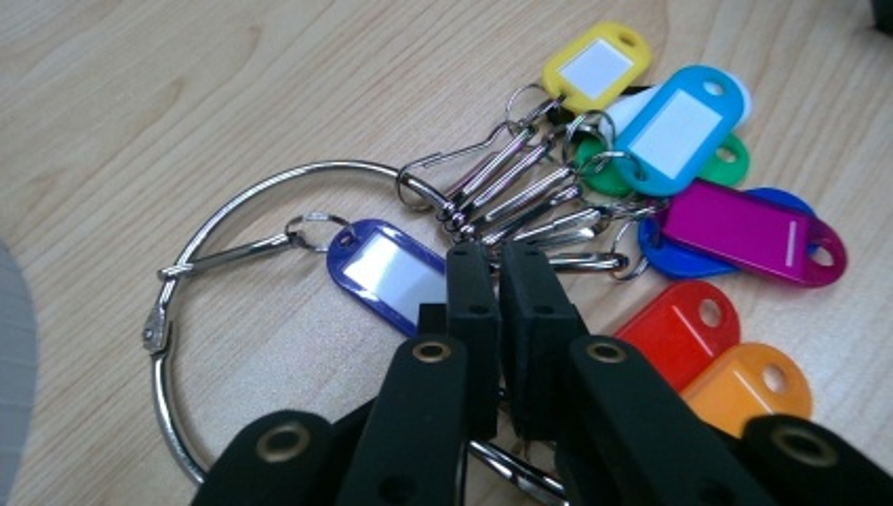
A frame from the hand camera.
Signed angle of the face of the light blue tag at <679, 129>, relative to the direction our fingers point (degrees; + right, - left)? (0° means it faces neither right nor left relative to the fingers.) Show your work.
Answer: Normal (right, down, forward): x=0.01, y=-0.36, z=-0.93
Fingers: x=0.00, y=-0.30, z=0.95
Result: 1
